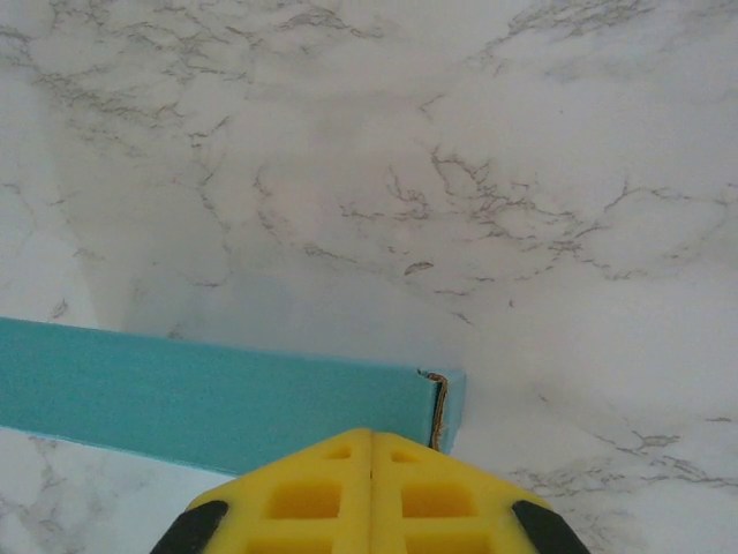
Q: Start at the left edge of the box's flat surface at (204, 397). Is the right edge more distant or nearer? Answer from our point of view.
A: nearer
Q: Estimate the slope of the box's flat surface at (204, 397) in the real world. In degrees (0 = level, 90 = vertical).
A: 7°
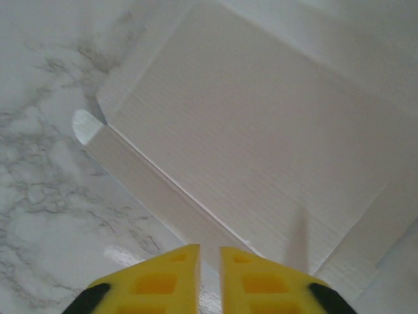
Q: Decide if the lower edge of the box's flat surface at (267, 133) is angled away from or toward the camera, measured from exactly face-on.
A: toward
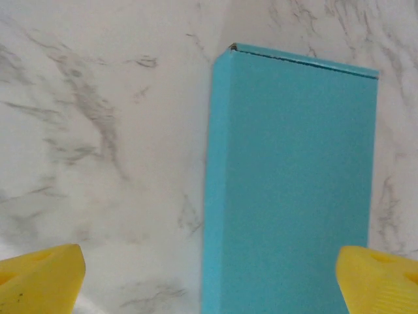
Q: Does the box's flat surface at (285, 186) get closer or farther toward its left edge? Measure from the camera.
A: closer
